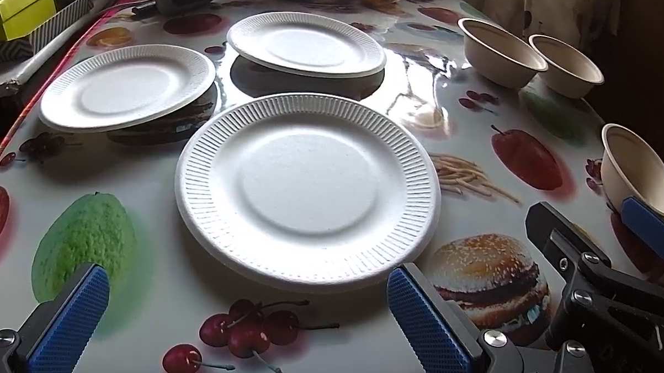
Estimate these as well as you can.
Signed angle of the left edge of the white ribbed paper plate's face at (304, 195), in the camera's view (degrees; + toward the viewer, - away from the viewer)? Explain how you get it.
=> Normal (right, down, forward): (0.14, -0.67, -0.73)
Result: 6
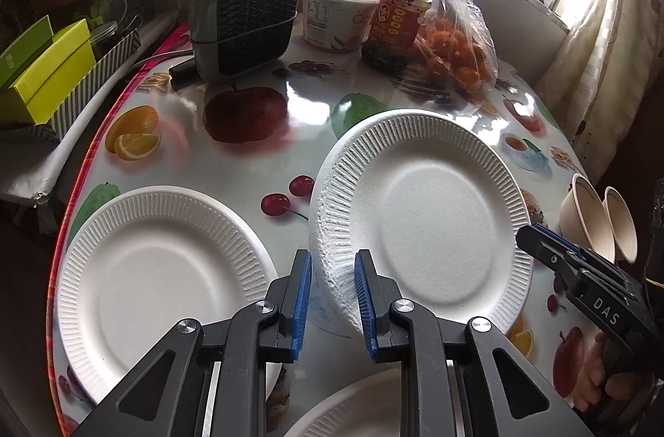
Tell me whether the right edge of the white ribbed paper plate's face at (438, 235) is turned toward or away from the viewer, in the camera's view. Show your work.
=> Normal (right, down, forward): (0.21, -0.30, -0.93)
Result: Away.
